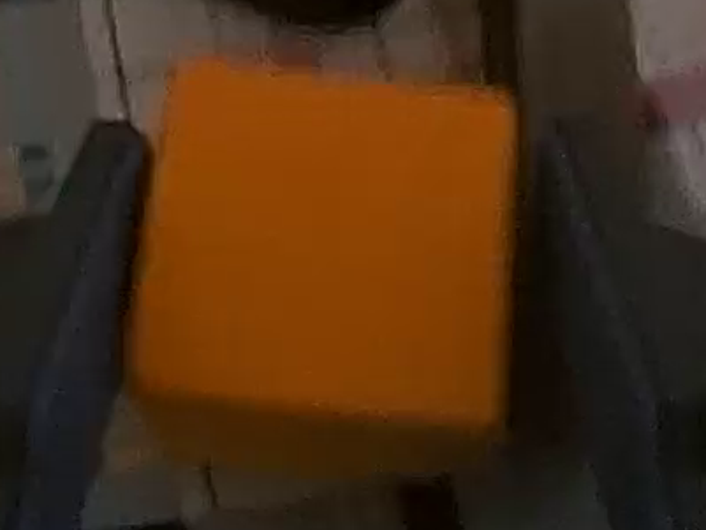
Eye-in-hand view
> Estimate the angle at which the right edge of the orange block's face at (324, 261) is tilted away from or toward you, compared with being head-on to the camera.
Away by 3 deg
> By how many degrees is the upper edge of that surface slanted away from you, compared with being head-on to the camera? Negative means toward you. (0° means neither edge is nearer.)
14
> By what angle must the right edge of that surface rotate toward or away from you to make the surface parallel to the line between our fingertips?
Turn it toward me by 3 deg
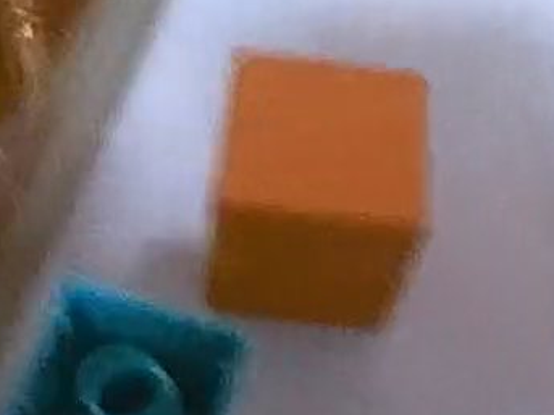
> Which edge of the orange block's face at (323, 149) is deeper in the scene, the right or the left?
Right
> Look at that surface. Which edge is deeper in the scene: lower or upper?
Upper
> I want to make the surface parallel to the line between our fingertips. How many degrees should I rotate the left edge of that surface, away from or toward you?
Turn it away from me by 6 deg
